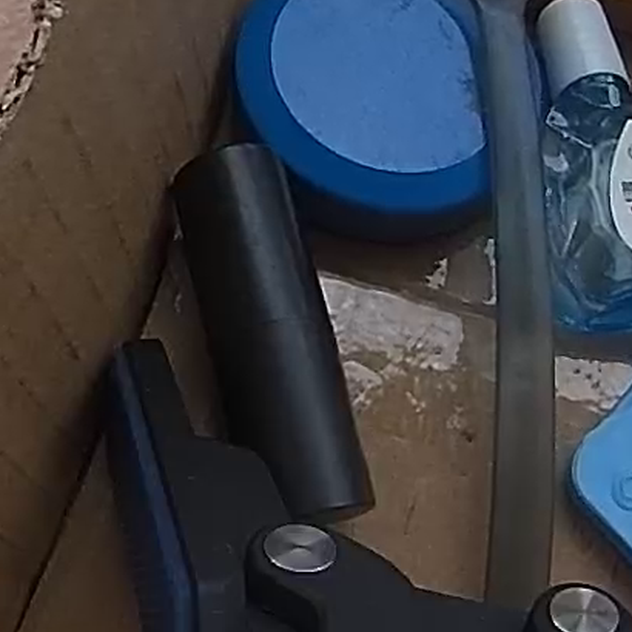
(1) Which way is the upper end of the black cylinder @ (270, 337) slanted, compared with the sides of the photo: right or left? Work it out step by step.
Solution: Ends: upper (212, 150); lower (323, 524)
Result: Left
